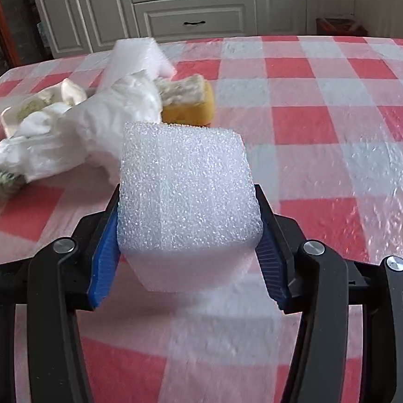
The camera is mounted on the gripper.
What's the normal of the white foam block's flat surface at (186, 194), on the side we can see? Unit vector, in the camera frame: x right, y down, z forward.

[0.02, -0.47, -0.88]

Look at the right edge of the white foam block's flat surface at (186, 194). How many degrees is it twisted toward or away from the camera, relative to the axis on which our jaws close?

toward the camera by 1°

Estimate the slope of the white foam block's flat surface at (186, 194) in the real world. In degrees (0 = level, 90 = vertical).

12°

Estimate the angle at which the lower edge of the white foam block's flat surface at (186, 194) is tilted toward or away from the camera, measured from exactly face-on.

toward the camera by 29°

